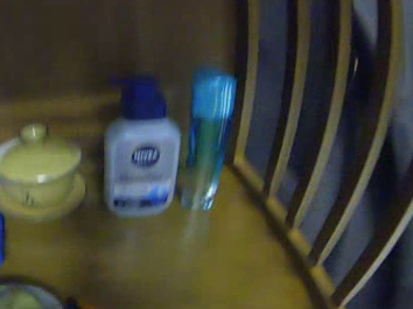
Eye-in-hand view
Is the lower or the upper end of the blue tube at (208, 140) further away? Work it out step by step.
Ends: upper (214, 69); lower (195, 211)
Axis, lower to upper (right, down, forward): (0.13, -0.82, -0.56)
Result: lower

